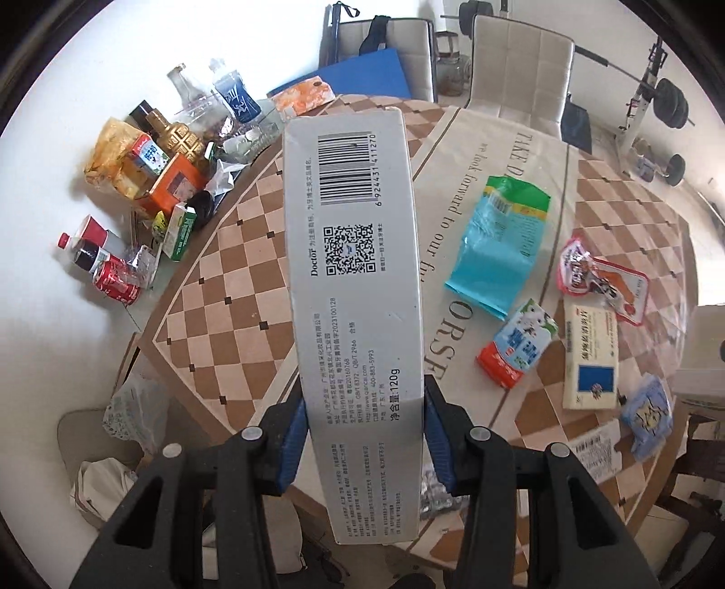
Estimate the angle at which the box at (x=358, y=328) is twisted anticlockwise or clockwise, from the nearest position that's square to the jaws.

Anticlockwise by 4 deg

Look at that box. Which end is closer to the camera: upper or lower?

The upper end

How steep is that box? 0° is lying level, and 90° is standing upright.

26 deg

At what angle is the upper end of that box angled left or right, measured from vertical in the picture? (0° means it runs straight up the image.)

Left by 4 deg

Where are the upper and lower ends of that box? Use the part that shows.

(x=344, y=110) and (x=376, y=544)

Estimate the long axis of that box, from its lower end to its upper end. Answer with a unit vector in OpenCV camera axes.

(-0.07, -0.99, -0.07)

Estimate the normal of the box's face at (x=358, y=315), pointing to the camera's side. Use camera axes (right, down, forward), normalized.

(0.01, 0.07, -1.00)

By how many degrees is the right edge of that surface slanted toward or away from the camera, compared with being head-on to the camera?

0 deg

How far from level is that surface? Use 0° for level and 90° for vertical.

29 deg

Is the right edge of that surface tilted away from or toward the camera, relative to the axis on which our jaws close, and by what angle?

0 deg

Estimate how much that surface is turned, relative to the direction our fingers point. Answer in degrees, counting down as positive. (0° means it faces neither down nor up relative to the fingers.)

-9

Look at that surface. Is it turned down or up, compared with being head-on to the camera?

Down

